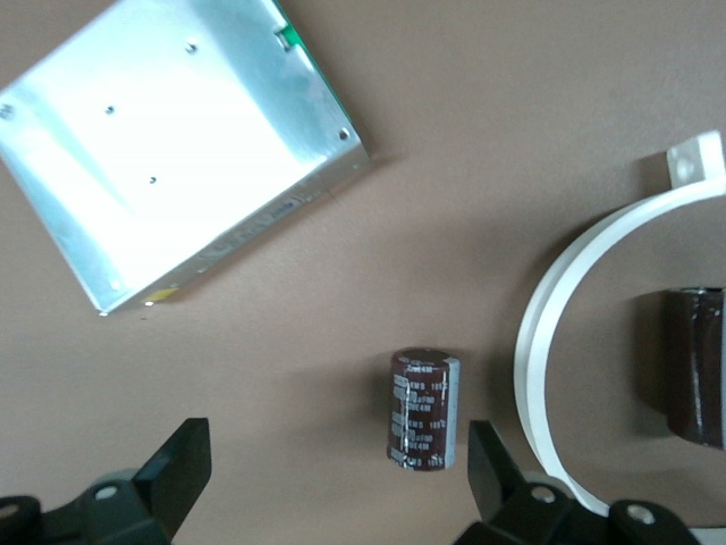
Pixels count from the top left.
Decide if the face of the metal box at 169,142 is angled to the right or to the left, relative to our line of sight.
To the left
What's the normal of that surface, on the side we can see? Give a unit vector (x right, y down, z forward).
x=-0.10, y=0.07, z=-0.99
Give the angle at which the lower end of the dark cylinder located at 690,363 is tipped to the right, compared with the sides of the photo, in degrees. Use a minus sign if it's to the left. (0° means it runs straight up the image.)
0
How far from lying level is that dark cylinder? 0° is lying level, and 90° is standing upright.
1°
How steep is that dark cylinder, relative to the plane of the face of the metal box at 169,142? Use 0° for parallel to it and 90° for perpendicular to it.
1°
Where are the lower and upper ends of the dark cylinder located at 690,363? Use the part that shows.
691,443 and 691,287
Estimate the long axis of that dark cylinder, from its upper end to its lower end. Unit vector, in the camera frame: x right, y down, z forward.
x=0.04, y=1.00, z=0.04
